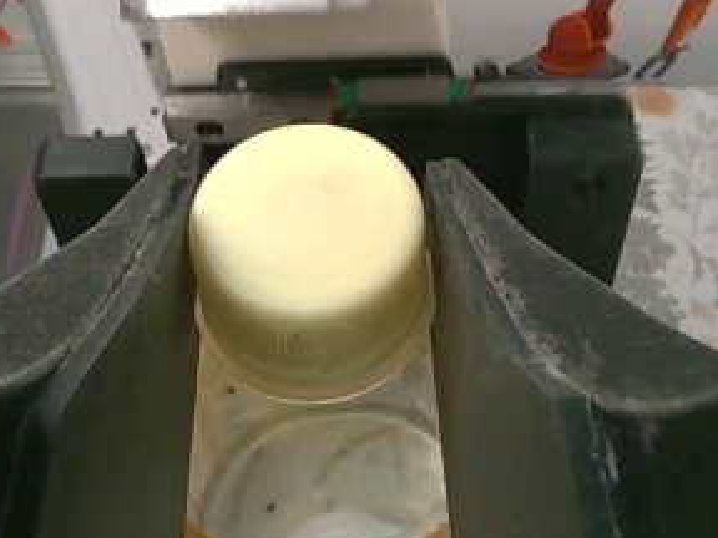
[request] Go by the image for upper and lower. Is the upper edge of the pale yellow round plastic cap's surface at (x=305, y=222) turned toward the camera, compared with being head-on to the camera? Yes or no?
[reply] No.
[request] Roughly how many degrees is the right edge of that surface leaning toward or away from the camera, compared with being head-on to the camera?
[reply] 0 deg.
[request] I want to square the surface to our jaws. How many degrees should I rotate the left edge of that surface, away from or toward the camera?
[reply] Turn it away from the camera by 1 deg.
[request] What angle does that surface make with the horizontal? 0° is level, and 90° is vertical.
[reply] 8 deg.
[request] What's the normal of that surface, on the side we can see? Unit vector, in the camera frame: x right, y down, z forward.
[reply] x=0.04, y=-0.50, z=-0.87
